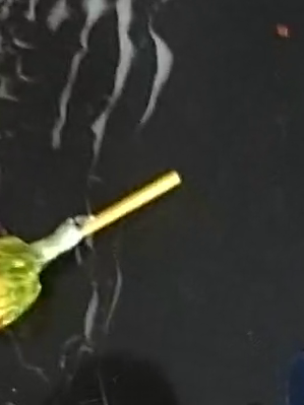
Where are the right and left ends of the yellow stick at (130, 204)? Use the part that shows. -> (180, 176) and (80, 232)
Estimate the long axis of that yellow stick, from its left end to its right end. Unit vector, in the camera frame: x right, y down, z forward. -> (0.84, -0.48, 0.24)
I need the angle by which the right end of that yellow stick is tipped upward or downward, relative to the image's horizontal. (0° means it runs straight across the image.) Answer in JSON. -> {"direction": "up", "degrees": 29}
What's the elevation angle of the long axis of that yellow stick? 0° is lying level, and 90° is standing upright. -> 6°.
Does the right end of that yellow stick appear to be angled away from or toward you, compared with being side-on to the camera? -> Away.
